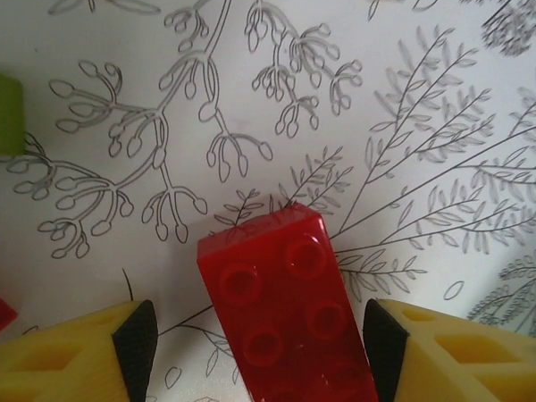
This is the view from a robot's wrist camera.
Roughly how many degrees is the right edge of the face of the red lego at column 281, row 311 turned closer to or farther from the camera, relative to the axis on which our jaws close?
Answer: Farther by 6 degrees
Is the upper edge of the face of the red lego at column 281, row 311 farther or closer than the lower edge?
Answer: Closer
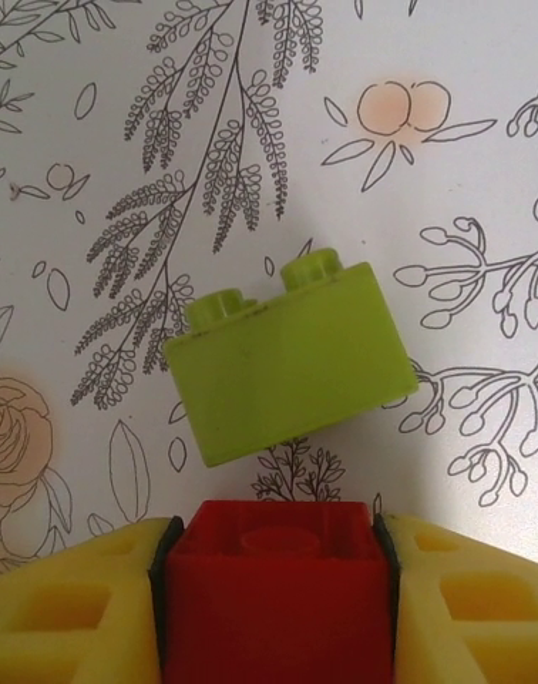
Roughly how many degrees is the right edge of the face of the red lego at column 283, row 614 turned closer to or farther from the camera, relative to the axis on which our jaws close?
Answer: Closer by 4 degrees
